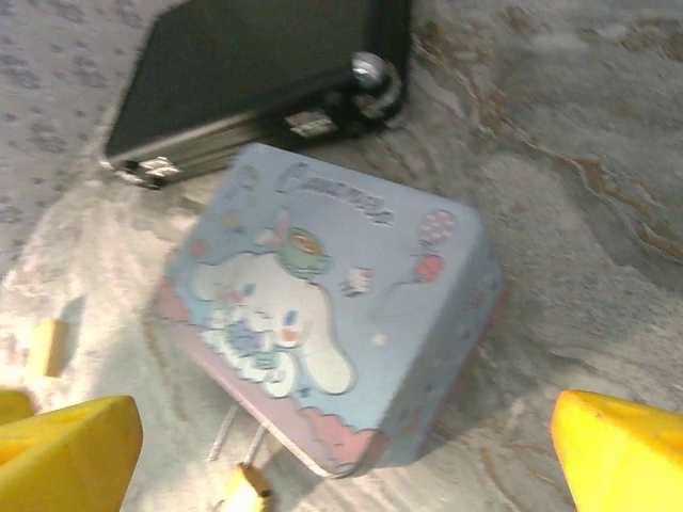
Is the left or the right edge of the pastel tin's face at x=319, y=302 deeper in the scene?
the left edge
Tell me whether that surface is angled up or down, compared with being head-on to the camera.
up
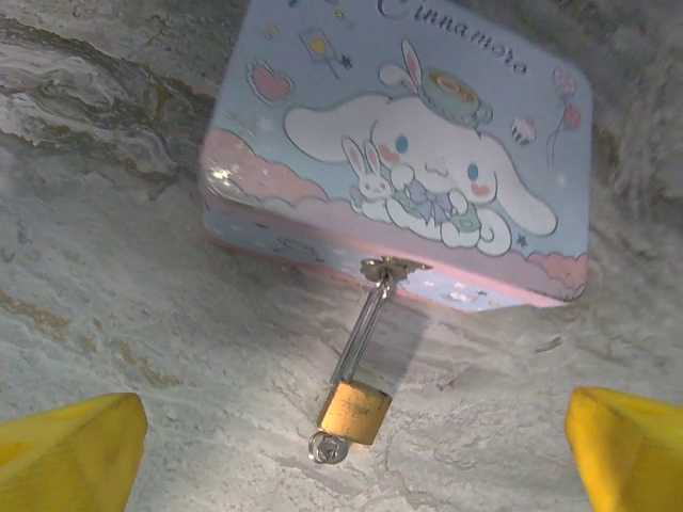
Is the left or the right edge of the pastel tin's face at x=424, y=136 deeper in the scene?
the right edge
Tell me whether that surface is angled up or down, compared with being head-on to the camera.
up
